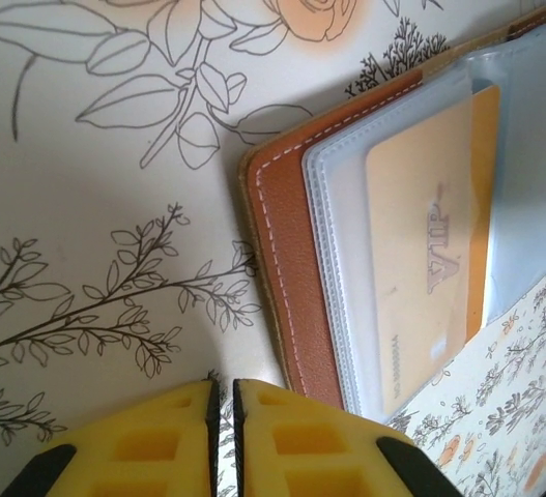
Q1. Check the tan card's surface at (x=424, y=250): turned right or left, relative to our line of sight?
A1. right

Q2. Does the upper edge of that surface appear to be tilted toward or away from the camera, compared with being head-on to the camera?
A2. toward the camera

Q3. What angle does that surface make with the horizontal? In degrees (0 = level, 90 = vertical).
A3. 1°

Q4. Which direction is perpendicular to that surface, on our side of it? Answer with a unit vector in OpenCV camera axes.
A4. (0.66, 0.26, -0.70)

